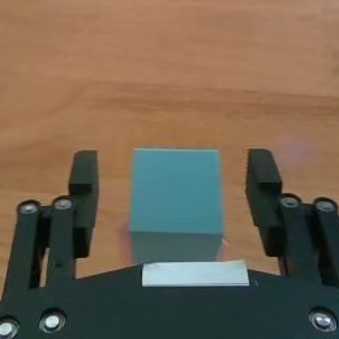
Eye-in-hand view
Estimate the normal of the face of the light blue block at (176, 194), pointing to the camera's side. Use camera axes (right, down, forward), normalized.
x=-0.01, y=-0.53, z=-0.84
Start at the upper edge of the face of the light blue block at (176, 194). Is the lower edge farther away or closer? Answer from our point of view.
closer
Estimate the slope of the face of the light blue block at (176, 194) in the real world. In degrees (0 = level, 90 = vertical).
4 degrees
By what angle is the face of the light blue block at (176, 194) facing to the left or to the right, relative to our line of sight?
0 degrees
